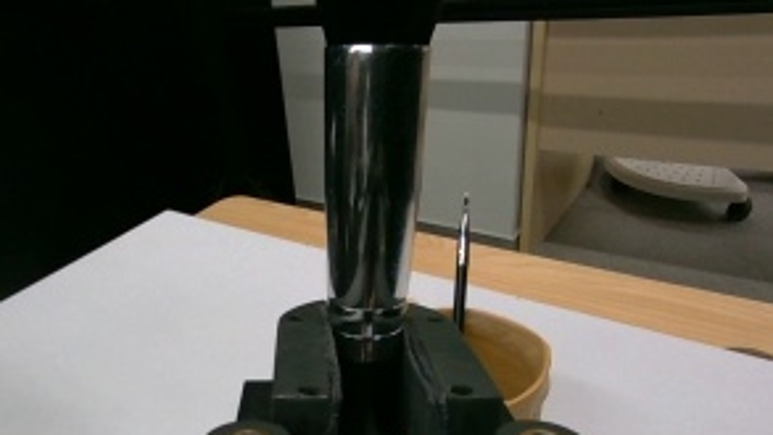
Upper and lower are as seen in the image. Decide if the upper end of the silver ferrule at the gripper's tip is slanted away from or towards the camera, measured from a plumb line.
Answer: away from the camera
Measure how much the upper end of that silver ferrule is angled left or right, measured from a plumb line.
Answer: right by 8 degrees
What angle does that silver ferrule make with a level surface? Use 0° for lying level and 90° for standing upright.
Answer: 77 degrees
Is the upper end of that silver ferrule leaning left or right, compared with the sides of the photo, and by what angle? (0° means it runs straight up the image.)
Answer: right by 4 degrees
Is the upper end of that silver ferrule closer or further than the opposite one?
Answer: closer
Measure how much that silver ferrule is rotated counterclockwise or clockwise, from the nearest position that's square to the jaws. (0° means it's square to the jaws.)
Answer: clockwise by 1 degree
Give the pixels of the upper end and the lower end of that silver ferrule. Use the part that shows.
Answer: (383, 45) and (363, 360)
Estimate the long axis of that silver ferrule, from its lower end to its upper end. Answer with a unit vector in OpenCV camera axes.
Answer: x=0.06, y=-0.97, z=-0.25
